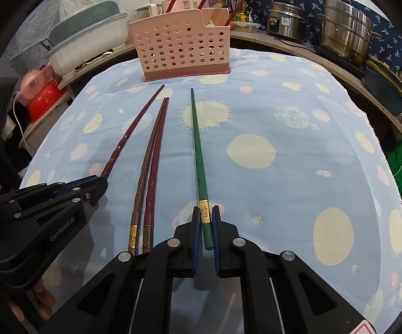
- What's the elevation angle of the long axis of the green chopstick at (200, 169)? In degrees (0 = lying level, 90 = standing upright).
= 2 degrees
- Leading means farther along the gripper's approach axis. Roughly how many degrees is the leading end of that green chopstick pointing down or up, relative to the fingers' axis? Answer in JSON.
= {"direction": "up", "degrees": 39}
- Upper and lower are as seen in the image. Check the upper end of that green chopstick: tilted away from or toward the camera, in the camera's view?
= Away
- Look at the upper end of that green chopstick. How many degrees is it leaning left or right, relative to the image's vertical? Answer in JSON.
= {"direction": "left", "degrees": 6}
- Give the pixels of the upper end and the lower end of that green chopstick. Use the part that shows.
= (191, 88) and (209, 250)
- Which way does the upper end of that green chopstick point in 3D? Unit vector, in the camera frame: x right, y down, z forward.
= x=-0.09, y=-0.78, z=0.61
